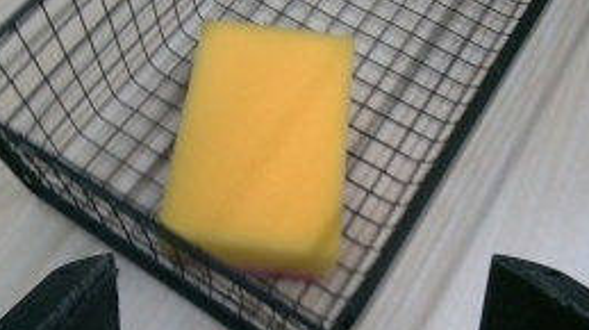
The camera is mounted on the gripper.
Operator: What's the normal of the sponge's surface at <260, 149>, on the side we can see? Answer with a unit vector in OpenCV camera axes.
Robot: x=0.09, y=-0.48, z=-0.87
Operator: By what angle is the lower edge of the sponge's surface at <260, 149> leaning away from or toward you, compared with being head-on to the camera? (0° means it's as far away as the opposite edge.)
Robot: toward by 30 degrees
